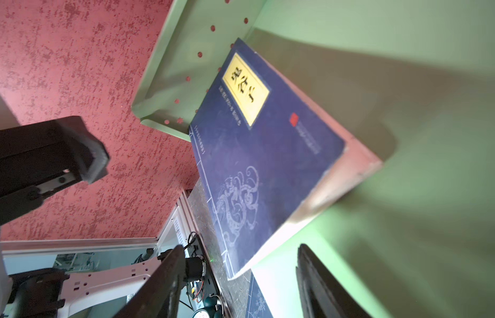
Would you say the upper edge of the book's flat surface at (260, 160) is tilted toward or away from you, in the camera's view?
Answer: Away.
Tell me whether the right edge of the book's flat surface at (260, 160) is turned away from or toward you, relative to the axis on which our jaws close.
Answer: Toward.
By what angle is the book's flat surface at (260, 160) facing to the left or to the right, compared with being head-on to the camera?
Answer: Left by 46°.
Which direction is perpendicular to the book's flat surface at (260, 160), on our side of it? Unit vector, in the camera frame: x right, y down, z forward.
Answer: x=-0.75, y=-0.20, z=-0.63
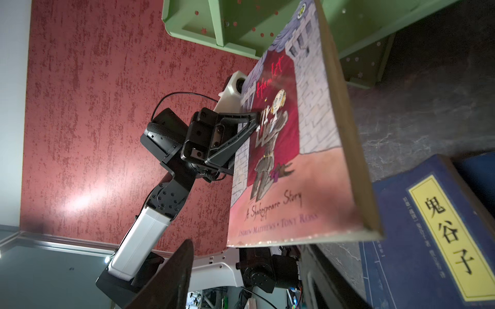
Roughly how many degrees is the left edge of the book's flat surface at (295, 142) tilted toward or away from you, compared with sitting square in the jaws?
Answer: Away by 63°.
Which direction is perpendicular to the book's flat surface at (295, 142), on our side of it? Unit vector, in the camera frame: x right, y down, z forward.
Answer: x=-0.88, y=-0.29, z=-0.37
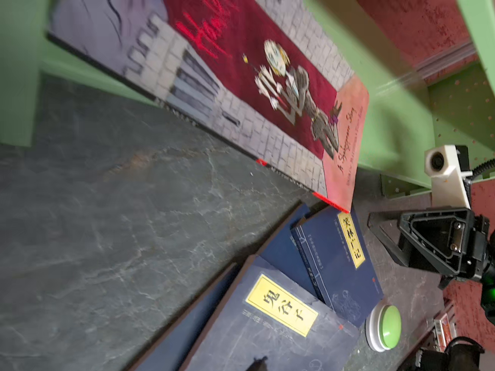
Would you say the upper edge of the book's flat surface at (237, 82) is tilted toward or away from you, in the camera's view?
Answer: Away.
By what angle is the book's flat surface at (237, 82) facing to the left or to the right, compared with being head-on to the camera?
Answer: Right by 33°.
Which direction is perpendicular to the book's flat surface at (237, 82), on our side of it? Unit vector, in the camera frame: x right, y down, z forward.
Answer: x=0.50, y=-0.16, z=-0.85
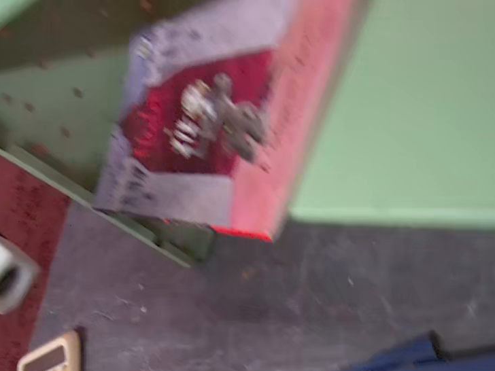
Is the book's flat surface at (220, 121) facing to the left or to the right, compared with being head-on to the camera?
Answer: Left.
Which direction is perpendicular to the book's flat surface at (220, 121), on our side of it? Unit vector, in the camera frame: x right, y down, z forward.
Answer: x=-0.62, y=-0.43, z=-0.66
